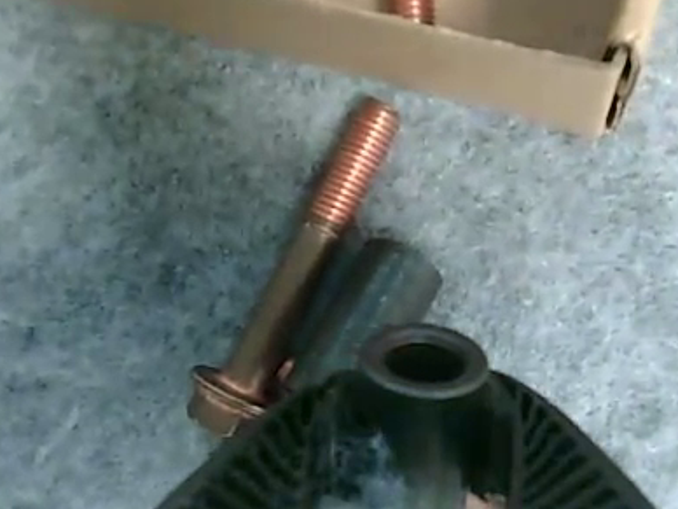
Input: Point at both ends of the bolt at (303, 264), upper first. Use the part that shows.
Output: (384, 103) and (217, 434)
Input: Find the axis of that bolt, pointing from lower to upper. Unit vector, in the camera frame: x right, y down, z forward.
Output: [0.44, -0.90, 0.02]
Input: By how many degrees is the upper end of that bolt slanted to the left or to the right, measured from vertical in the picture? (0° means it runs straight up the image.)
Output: right by 27 degrees
